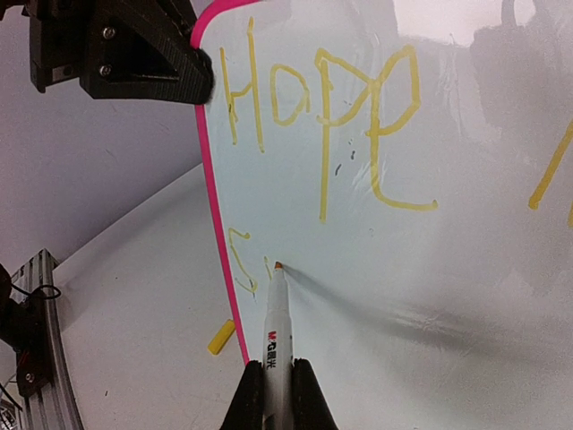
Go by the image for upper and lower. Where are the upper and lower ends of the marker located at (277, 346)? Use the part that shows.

(278, 262) and (277, 429)

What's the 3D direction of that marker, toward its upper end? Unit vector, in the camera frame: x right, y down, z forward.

(-0.02, -0.41, 0.91)

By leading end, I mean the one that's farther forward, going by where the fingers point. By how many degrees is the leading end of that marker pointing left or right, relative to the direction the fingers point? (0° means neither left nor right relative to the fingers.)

0 deg

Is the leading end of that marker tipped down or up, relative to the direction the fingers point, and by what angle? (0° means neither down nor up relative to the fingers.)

down by 2 deg

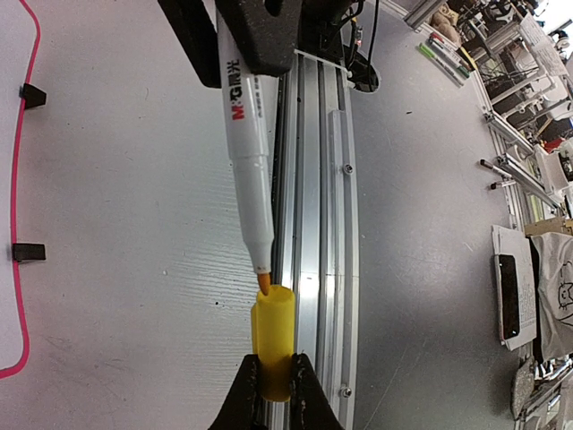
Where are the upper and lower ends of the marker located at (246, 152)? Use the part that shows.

(228, 10) and (268, 293)

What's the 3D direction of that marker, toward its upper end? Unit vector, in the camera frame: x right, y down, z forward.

(-0.13, -0.97, -0.20)

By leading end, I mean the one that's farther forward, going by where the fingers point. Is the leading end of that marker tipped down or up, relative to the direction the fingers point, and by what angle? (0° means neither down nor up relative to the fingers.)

up by 75 deg

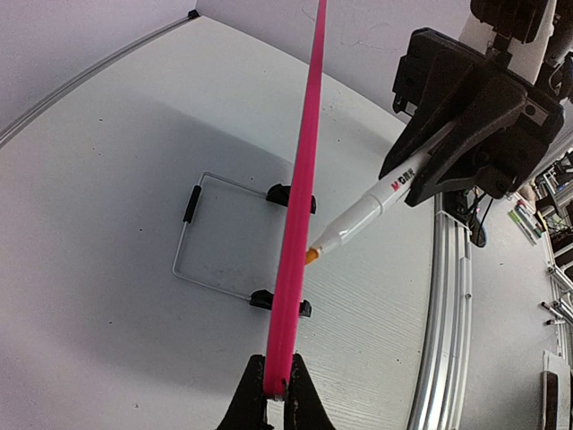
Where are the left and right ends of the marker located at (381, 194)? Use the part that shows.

(306, 263) and (454, 123)

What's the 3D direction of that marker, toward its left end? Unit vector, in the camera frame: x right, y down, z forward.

(-0.73, 0.55, -0.41)

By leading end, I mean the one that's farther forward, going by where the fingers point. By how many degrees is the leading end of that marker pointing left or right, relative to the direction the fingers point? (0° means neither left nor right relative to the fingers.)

right by 51 deg

